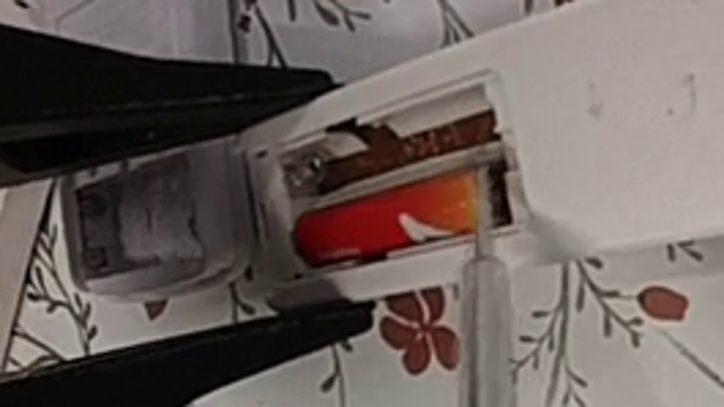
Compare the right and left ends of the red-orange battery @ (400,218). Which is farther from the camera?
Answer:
left
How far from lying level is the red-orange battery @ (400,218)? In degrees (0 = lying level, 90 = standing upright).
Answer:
7°
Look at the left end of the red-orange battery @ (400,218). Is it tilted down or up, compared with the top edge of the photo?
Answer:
down
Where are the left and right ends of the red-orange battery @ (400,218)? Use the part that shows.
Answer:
(296,248) and (505,189)
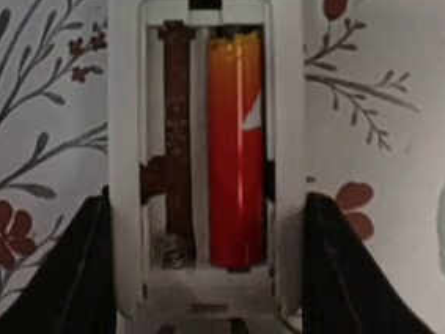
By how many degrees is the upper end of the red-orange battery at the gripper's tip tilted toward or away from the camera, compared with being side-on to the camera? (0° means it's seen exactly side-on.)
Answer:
toward by 11°
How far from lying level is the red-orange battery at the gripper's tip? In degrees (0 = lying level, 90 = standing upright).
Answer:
5°
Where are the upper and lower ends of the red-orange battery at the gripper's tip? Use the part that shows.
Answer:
(235,32) and (237,268)
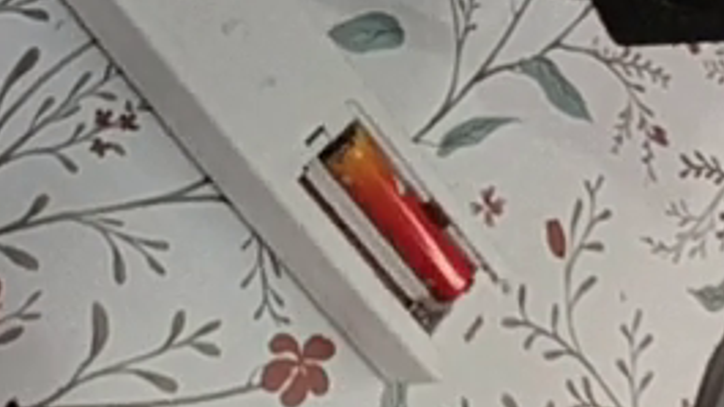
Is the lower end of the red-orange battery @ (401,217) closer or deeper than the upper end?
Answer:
deeper
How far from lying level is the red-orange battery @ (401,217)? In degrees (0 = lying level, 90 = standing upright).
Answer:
4°
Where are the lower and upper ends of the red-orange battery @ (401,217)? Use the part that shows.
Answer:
(464,293) and (338,142)
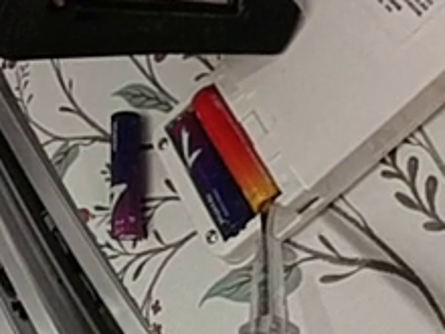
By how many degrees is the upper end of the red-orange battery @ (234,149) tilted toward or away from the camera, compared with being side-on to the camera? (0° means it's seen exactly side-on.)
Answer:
away by 31°
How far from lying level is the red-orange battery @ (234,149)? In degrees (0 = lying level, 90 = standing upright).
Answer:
3°
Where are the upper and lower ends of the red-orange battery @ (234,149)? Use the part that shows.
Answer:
(199,92) and (270,205)
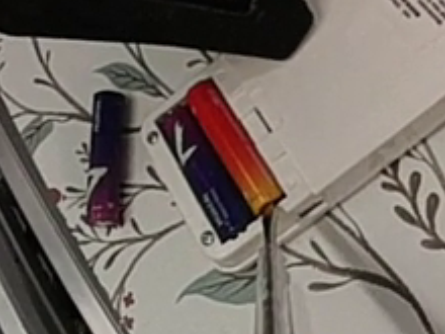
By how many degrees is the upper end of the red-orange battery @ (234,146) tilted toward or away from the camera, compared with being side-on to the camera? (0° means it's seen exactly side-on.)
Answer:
away by 28°
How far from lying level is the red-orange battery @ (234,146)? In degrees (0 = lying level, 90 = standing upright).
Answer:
2°
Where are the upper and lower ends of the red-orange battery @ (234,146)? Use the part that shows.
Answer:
(196,85) and (272,207)
